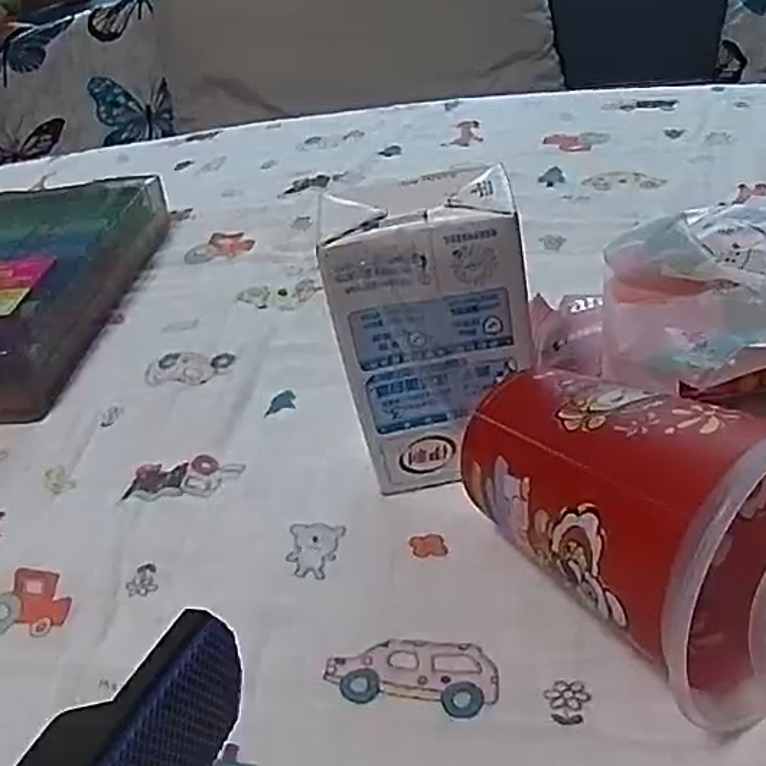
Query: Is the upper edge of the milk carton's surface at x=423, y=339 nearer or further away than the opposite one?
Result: Nearer.
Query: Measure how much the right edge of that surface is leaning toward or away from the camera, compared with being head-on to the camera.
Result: 5 degrees away from the camera.
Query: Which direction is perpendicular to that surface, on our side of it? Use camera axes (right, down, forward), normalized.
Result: (0.04, 0.60, -0.80)
